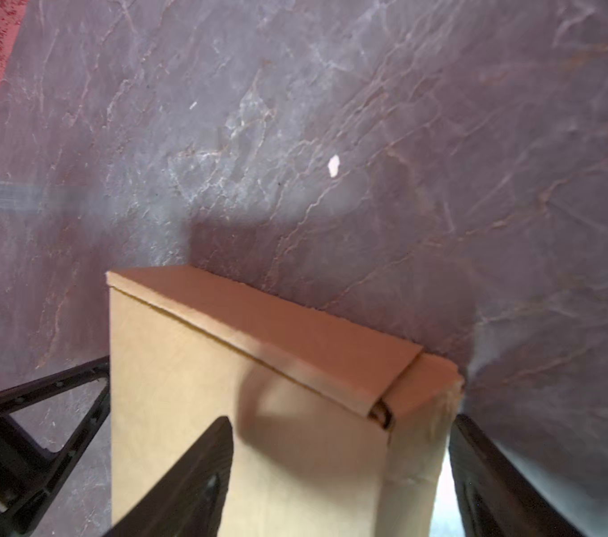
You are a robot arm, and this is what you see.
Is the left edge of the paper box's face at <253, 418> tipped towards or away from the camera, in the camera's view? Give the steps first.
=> Normal (right, down, forward): (-0.61, 0.09, -0.79)
Result: away
